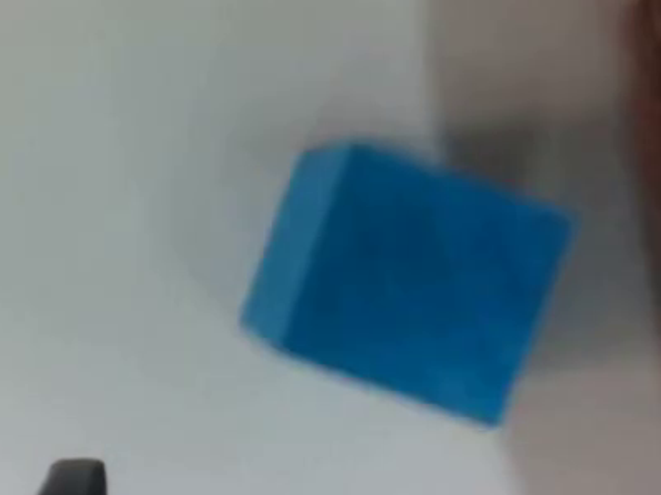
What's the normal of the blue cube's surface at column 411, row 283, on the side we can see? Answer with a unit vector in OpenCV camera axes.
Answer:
[0.23, 0.02, -0.97]
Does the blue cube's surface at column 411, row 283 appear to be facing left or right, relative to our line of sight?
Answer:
right
